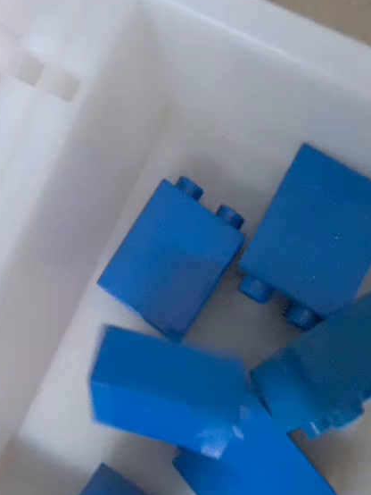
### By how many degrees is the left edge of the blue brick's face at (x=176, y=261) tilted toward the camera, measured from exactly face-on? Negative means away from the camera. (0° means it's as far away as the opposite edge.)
-7

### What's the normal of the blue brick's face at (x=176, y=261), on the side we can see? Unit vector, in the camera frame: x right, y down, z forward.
(-0.10, -0.07, -0.99)

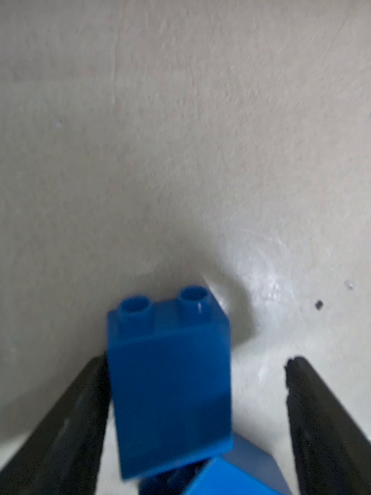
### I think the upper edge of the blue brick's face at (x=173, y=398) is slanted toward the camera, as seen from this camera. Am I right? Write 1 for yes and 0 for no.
1

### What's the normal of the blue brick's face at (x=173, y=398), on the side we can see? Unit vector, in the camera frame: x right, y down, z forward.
(0.17, 0.30, -0.94)

